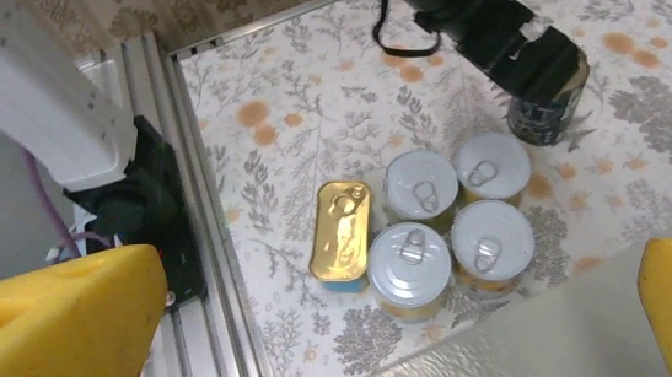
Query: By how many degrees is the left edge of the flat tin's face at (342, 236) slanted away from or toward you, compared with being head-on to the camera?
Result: 16 degrees away from me
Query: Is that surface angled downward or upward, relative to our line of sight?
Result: upward
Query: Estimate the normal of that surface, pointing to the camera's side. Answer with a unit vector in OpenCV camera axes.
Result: (-0.27, -0.42, -0.86)
